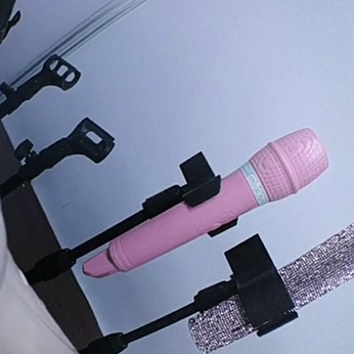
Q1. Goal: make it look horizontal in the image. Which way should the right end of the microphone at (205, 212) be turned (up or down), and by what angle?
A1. turn it 29 degrees down

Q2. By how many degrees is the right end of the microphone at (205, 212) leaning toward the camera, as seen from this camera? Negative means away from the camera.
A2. 10

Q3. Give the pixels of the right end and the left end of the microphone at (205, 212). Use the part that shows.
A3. (322, 143) and (85, 275)

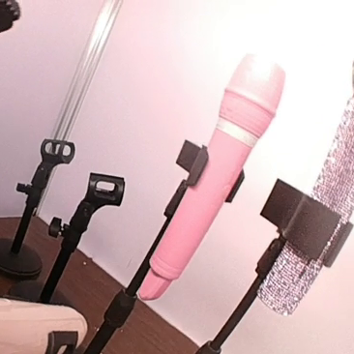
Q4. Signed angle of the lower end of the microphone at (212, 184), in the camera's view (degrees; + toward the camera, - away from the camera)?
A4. -11

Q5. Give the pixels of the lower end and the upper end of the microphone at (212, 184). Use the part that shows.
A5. (145, 301) and (267, 60)

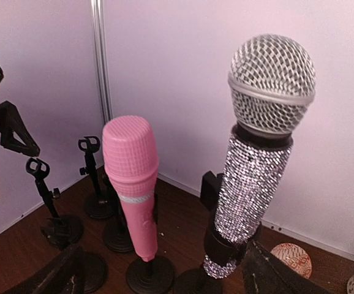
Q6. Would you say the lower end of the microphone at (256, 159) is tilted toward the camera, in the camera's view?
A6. no

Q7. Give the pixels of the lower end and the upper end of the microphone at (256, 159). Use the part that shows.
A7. (210, 276) and (281, 36)

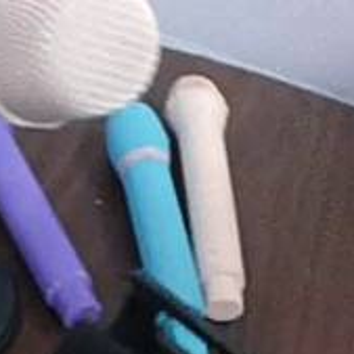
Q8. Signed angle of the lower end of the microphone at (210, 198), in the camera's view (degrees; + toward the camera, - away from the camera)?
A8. 45

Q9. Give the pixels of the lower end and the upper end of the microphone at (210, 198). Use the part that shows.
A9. (228, 321) and (189, 75)

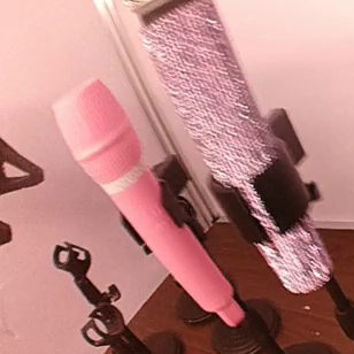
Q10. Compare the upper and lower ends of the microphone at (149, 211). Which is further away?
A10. the lower end

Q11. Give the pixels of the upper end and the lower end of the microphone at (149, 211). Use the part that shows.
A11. (72, 89) and (240, 323)

